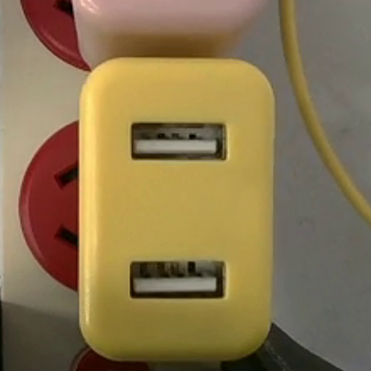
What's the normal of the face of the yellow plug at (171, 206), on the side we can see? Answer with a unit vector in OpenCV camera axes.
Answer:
x=0.06, y=-0.01, z=-1.00
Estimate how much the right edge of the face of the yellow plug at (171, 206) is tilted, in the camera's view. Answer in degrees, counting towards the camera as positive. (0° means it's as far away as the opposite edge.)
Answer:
-2
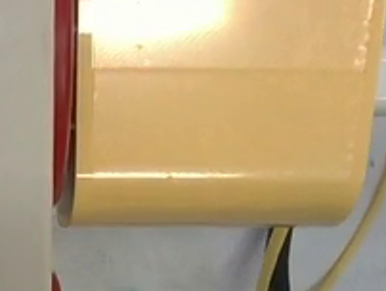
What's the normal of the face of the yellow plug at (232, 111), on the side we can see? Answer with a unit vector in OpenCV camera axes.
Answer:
x=0.33, y=-0.03, z=-0.94
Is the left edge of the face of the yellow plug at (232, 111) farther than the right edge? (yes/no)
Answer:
no
